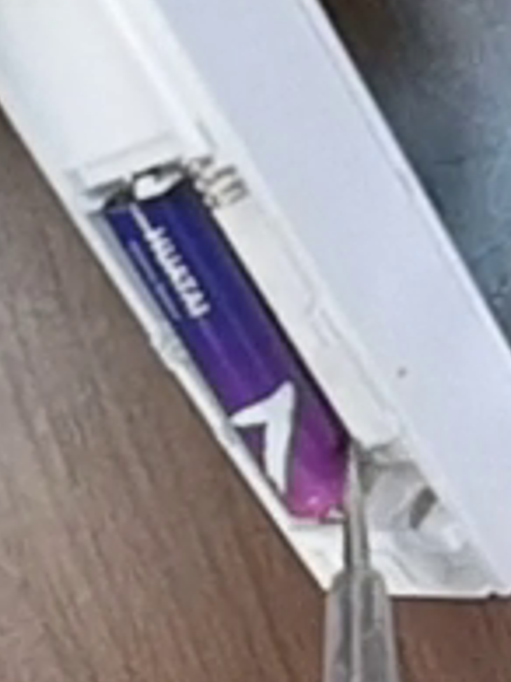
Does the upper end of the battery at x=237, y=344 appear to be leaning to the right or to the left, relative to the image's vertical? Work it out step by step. Ends: upper x=133, y=175; lower x=343, y=511
Result: Left.
